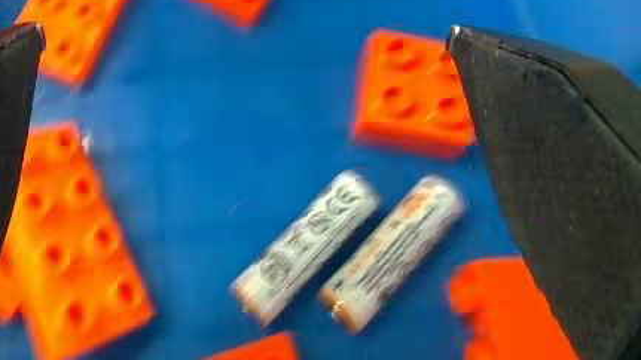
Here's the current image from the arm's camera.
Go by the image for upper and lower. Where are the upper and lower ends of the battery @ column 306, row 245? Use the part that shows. column 365, row 181 and column 246, row 312
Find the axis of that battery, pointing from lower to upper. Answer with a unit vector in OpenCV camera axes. (0.66, -0.71, 0.25)
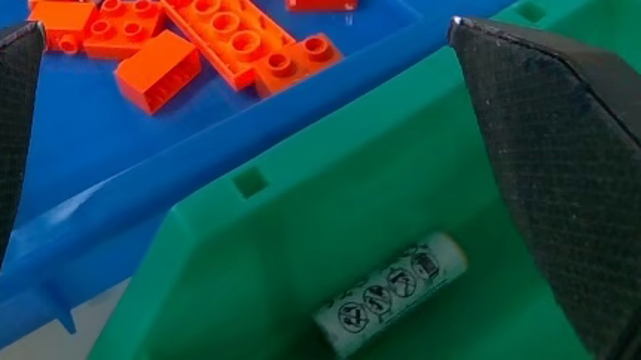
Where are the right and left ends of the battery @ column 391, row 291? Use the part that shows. column 456, row 243 and column 326, row 338
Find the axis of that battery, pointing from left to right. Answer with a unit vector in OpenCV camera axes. (0.79, -0.54, 0.28)
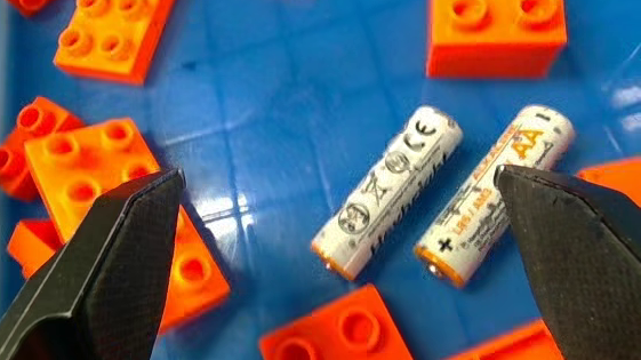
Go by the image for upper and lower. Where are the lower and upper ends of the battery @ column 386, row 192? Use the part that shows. column 326, row 266 and column 448, row 116
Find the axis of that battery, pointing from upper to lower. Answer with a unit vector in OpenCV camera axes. (-0.63, 0.76, -0.13)
